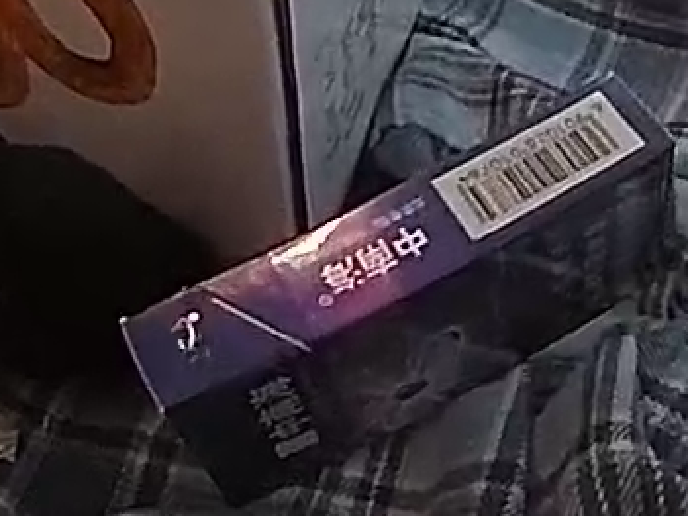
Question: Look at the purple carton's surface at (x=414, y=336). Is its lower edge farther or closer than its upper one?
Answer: farther

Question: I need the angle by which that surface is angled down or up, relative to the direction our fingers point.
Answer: 16 degrees down

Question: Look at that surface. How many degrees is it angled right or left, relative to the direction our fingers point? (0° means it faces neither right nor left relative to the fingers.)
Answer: 30 degrees right

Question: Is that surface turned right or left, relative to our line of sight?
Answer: right

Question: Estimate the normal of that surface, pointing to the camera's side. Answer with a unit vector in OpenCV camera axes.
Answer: [0.46, 0.71, -0.53]

